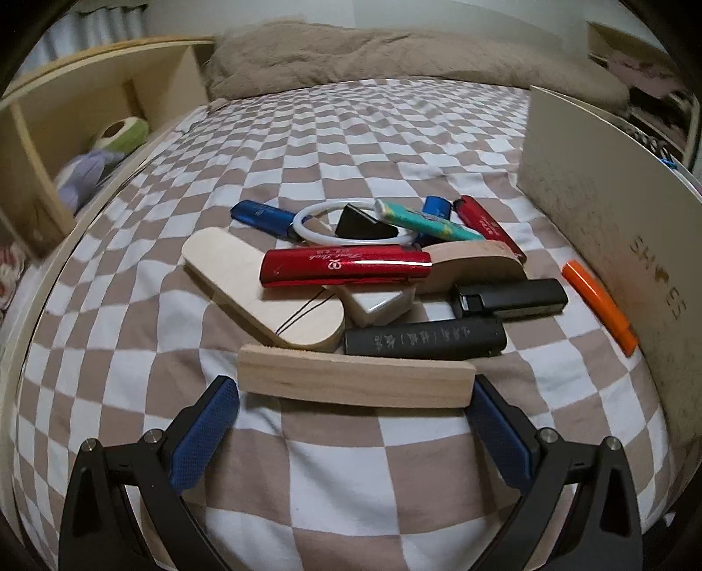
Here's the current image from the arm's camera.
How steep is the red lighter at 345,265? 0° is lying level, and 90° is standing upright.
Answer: 1°
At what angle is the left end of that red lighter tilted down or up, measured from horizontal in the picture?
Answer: down by 2°
